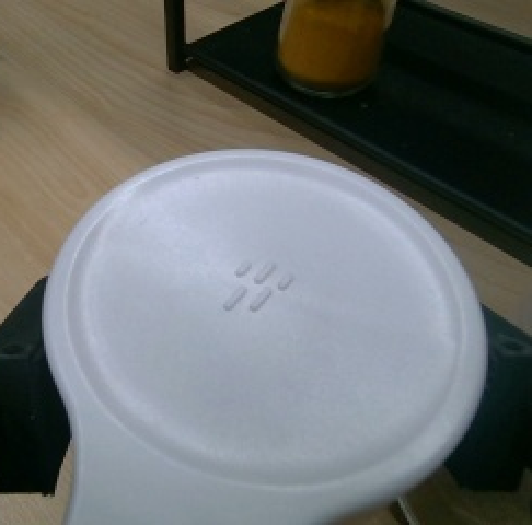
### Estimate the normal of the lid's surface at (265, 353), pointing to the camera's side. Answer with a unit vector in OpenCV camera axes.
[0.11, -0.58, -0.81]

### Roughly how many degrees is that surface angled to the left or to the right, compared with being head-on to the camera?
7° right

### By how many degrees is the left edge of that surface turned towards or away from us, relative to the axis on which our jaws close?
2° away

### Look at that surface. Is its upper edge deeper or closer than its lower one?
deeper

